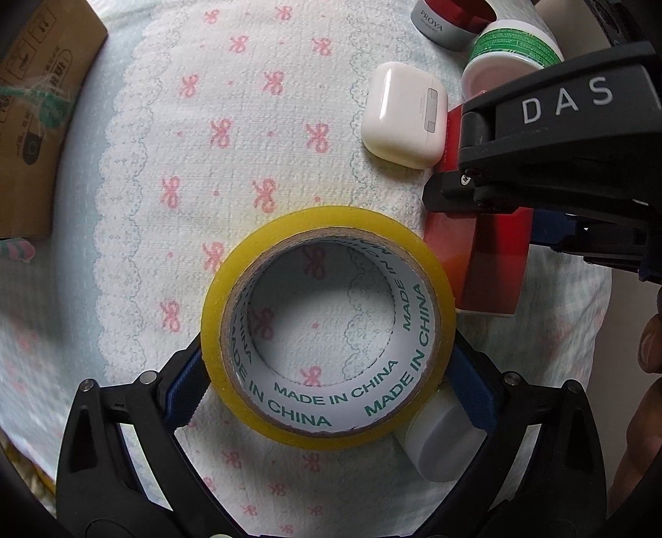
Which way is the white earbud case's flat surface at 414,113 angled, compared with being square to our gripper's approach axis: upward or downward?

up

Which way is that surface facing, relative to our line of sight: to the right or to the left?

right

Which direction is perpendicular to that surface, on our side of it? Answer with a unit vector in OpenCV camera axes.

x=0.10, y=0.12, z=-0.99

